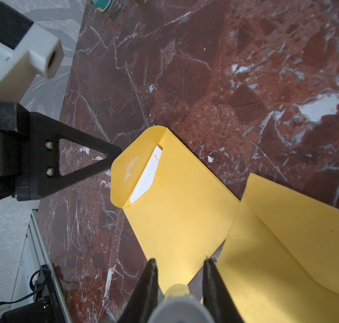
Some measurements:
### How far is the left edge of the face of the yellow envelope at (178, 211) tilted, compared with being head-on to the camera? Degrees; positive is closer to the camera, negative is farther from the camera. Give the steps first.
Normal (right, down, forward): (-0.69, -0.15, -0.71)
Result: -41

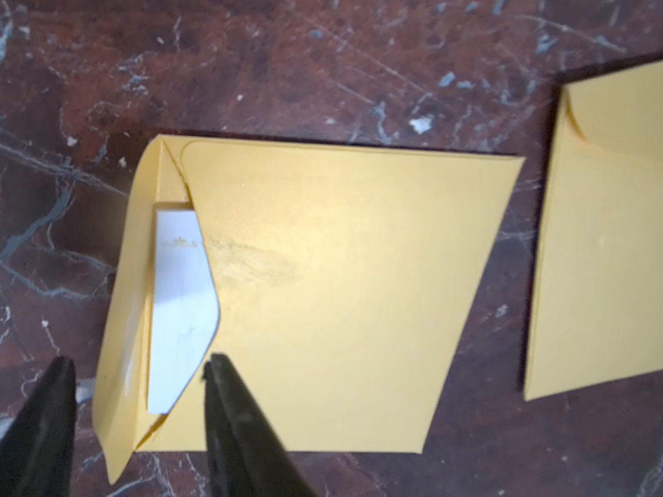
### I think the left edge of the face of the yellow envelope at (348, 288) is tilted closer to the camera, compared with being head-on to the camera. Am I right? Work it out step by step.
Normal (right, down, forward): (0.46, 0.45, -0.76)
Result: Yes.

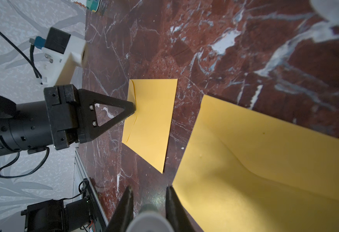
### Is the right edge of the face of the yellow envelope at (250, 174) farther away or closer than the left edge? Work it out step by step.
Normal (right, down, forward): (-0.67, -0.02, -0.74)
Result: Closer.

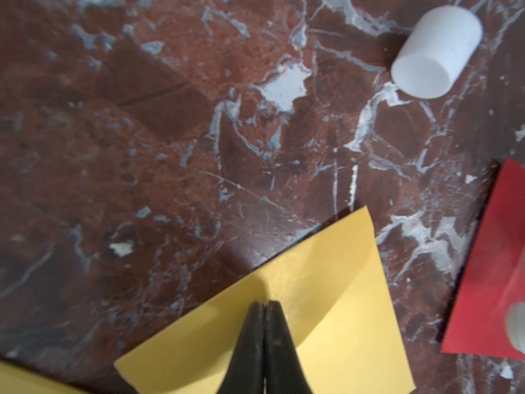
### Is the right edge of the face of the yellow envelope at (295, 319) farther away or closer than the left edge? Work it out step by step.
Normal (right, down, forward): (0.33, 0.18, -0.93)
Result: Farther away.

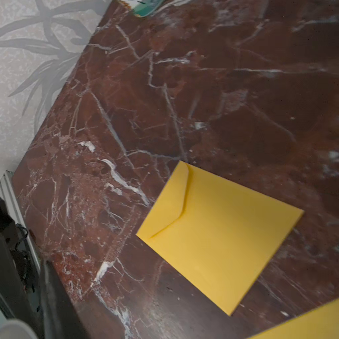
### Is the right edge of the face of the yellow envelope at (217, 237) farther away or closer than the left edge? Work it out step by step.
Normal (right, down, forward): (-0.45, -0.30, -0.84)
Result: Closer.

